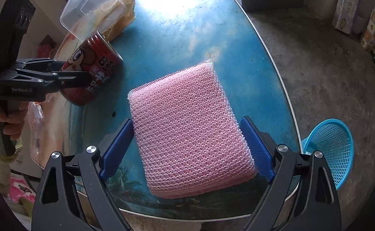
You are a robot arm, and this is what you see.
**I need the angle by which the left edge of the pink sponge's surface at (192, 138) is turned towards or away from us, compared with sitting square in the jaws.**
Away by 10 deg

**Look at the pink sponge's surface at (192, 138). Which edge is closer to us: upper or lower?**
Lower

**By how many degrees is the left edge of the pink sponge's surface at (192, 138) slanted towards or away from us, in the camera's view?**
Away by 7 deg

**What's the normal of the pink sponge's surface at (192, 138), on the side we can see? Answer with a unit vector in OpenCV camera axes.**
(-0.16, -0.32, -0.94)

